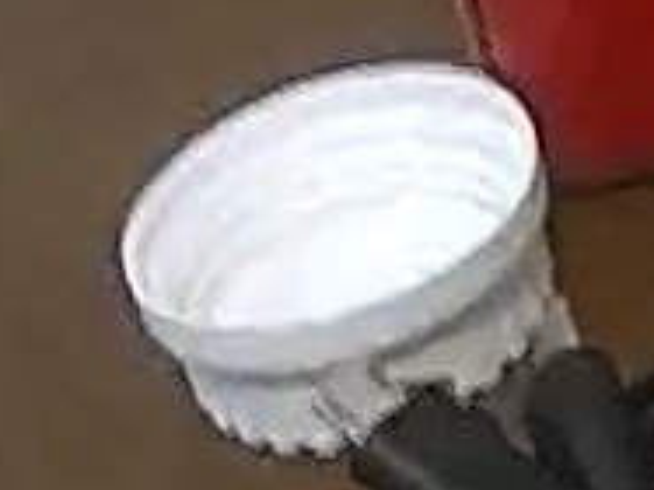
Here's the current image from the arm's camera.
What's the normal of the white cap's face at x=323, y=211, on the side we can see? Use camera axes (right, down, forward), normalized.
[-0.31, -0.77, -0.55]
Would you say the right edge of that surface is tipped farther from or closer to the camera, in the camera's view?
Closer to the camera.
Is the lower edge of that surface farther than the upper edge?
Nope.
